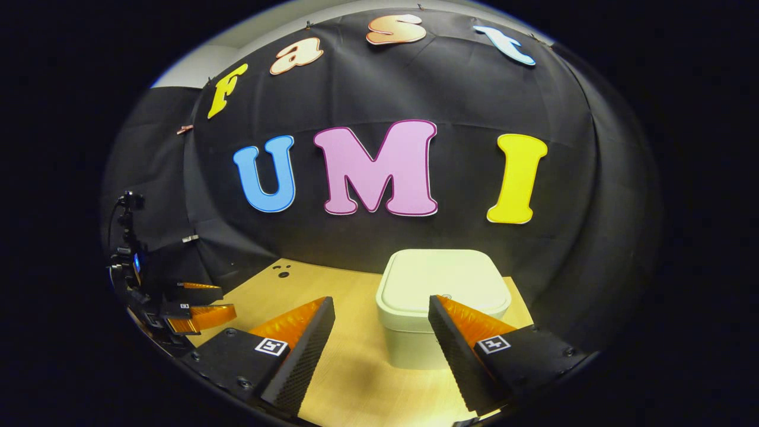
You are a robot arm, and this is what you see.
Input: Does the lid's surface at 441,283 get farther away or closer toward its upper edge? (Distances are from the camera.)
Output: Farther away
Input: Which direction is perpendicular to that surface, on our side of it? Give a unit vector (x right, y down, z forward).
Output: x=-0.04, y=-0.96, z=-0.29
